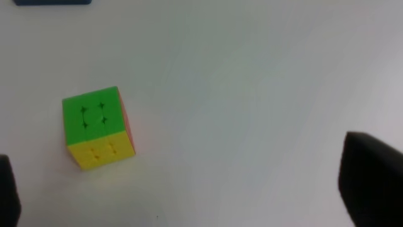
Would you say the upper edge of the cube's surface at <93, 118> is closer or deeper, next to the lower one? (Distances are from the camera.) Deeper
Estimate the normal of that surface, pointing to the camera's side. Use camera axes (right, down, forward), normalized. x=-0.03, y=-0.53, z=-0.85
